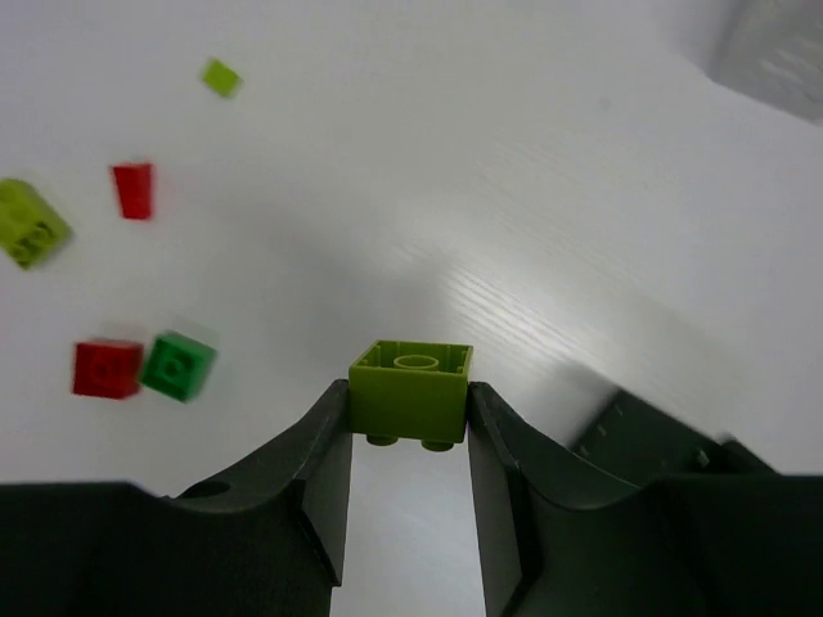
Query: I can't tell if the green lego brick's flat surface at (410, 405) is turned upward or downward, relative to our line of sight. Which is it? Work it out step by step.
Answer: Normal (right, down, forward): (-0.11, 0.23, -0.97)
Result: Downward
